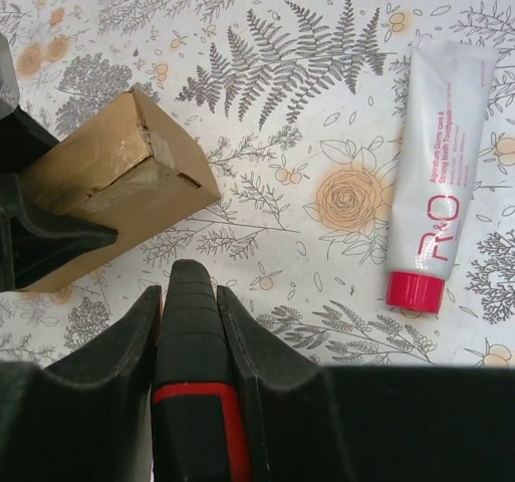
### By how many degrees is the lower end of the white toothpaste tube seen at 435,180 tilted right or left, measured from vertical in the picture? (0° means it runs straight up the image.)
9 deg left.

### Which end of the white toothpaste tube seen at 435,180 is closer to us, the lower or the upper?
The lower end.

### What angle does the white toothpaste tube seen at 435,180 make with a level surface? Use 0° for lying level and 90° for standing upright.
6 deg.

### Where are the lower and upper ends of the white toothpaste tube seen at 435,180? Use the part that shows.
414,310 and 458,32

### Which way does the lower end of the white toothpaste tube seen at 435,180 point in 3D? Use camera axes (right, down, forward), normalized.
x=-0.22, y=0.96, z=-0.19

